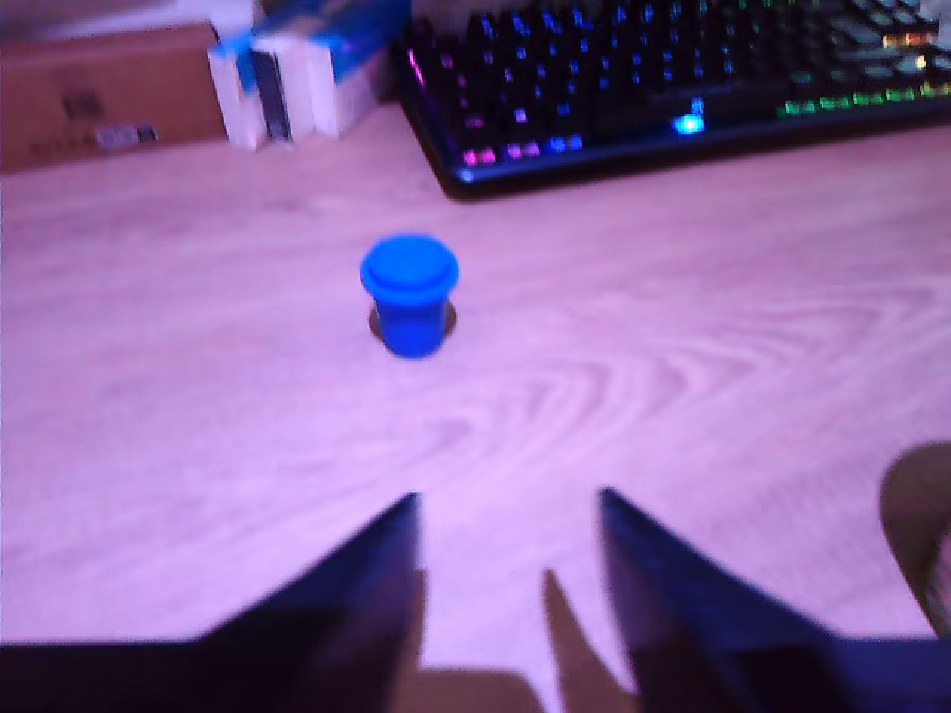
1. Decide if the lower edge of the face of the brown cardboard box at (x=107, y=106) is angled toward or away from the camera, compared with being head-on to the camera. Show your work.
Normal (right, down, forward): x=0.37, y=0.69, z=-0.62
Result: away
